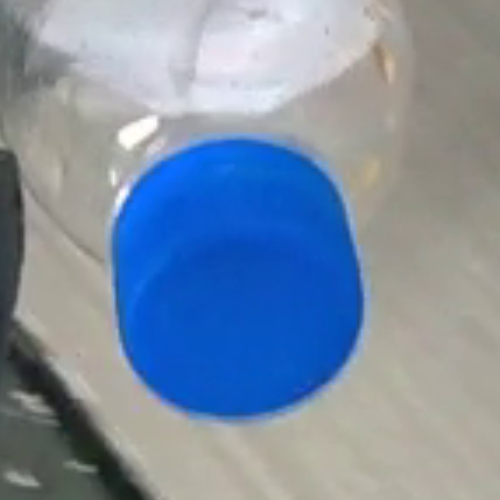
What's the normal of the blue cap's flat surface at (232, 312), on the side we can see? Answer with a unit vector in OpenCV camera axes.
x=0.01, y=0.44, z=-0.90

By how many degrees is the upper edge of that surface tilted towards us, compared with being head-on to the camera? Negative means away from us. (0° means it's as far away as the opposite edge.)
28

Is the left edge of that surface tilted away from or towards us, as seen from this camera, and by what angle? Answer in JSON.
{"direction": "none", "degrees": 0}

